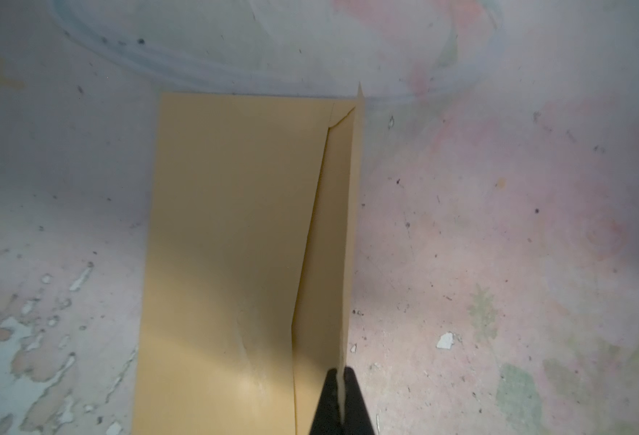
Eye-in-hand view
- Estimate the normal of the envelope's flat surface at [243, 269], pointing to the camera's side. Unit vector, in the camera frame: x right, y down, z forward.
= x=0.04, y=-0.11, z=-0.99
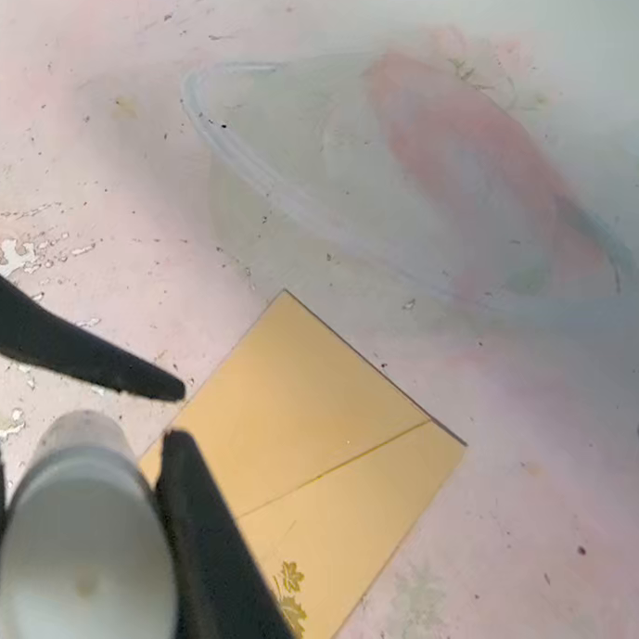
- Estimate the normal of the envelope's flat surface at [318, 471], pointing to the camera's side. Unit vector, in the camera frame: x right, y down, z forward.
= x=0.09, y=-0.28, z=-0.95
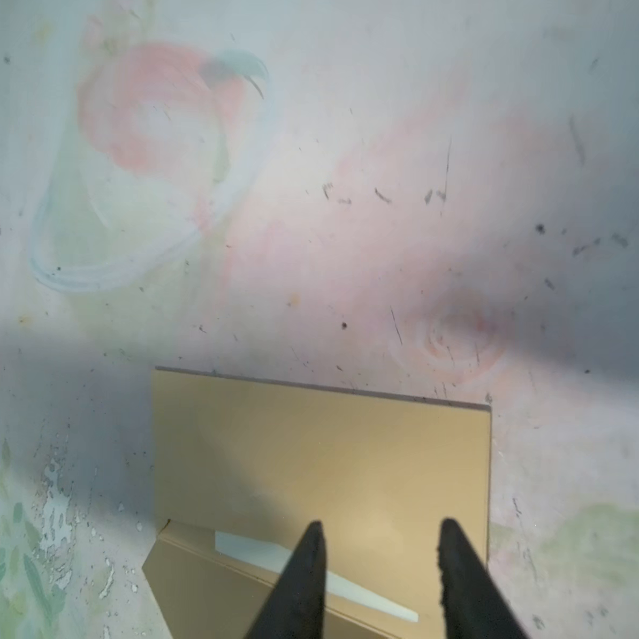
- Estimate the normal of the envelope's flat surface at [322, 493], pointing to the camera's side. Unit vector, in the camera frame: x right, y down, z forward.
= x=-0.56, y=0.03, z=-0.83
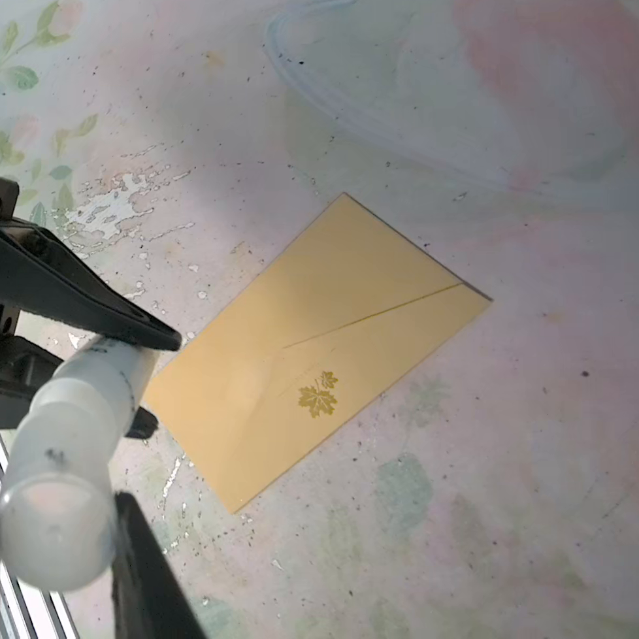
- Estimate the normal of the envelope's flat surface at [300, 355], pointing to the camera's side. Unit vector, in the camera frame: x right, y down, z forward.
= x=0.00, y=-0.09, z=-1.00
